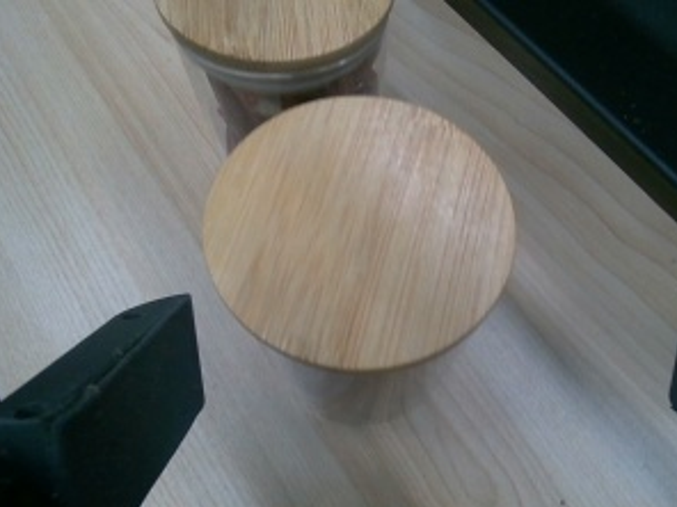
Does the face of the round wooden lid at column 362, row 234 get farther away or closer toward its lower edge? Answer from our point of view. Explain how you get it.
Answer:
Normal (right, down, forward): x=-0.04, y=-0.43, z=-0.90
Result: closer
